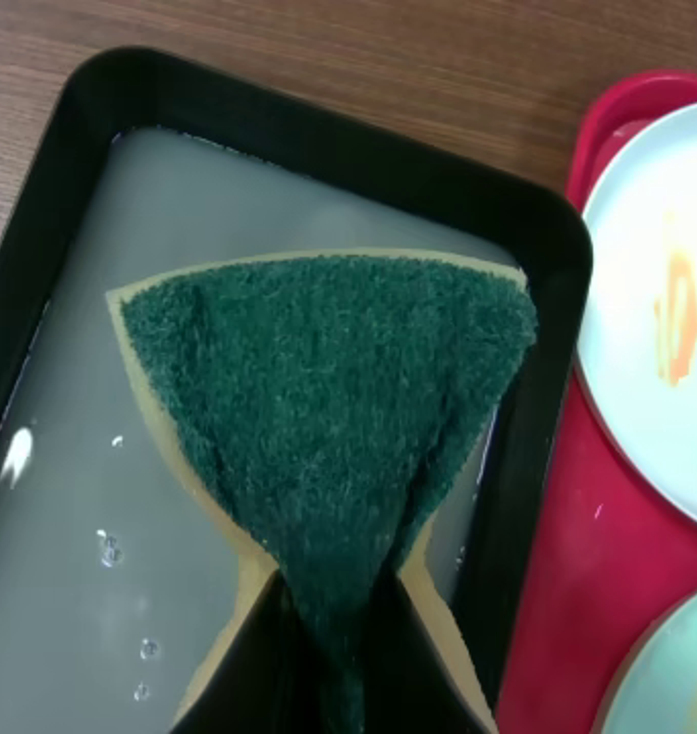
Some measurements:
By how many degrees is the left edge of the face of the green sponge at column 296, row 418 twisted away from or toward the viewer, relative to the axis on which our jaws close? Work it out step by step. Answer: Normal (right, down, forward): [0.00, -0.05, -1.00]
Line between the fingertips: [1.00, 0.01, 0.02]
Result: Away by 1°
